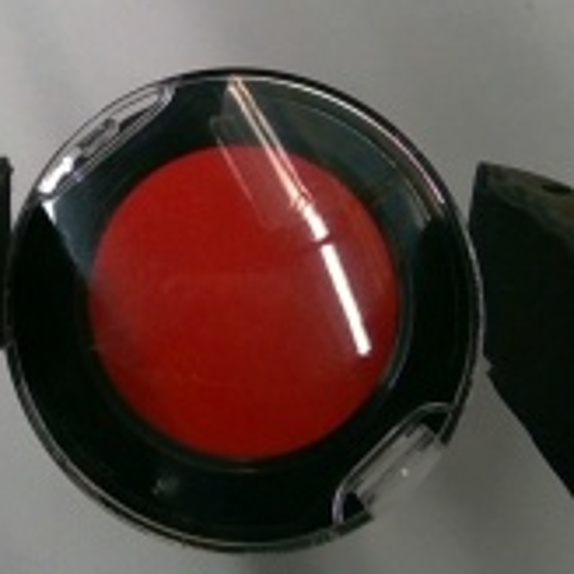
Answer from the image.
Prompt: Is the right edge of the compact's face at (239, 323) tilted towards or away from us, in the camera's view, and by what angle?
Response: away from us by 6°

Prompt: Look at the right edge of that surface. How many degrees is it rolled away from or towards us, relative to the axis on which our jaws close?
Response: 0°

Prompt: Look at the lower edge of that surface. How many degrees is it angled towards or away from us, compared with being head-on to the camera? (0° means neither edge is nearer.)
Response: towards us by 2°

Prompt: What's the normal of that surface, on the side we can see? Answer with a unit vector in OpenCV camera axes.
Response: (0.16, -0.09, -0.98)

